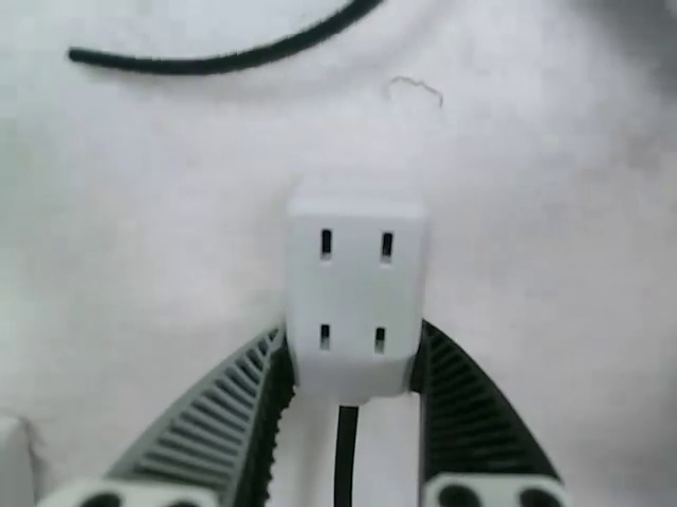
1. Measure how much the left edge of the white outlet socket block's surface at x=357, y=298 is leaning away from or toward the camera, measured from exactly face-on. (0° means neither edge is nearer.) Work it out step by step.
Normal (right, down, forward): x=-0.10, y=0.38, z=-0.92
Result: 4° away
